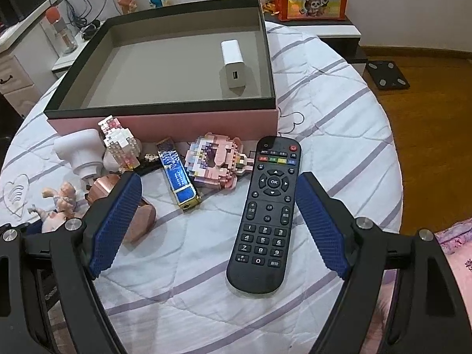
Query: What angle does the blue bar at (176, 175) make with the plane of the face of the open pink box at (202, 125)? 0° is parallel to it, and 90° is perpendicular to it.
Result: 61 degrees.
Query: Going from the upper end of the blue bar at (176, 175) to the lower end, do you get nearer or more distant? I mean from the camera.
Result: Nearer.
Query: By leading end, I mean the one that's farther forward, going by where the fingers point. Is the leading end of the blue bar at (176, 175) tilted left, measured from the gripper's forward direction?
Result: Yep.
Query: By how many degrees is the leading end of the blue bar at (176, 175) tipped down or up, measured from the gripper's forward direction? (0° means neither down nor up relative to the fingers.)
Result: Up by 29 degrees.
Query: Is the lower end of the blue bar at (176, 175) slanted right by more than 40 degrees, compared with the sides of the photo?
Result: Nope.
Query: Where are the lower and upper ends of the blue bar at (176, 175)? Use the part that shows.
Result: (191, 208) and (162, 141)
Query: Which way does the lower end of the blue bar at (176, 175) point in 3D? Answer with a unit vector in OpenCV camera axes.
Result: [0.46, 0.77, -0.43]
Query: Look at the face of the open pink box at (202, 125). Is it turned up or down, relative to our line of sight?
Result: Down.
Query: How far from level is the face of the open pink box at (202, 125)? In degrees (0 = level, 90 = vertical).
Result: 88 degrees.
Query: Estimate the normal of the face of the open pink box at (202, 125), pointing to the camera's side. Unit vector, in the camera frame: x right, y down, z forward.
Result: [-0.03, 0.88, -0.47]
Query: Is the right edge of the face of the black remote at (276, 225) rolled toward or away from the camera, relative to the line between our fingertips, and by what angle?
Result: Toward the camera by 7 degrees.
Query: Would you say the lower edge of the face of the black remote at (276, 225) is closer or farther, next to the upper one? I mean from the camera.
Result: Closer.
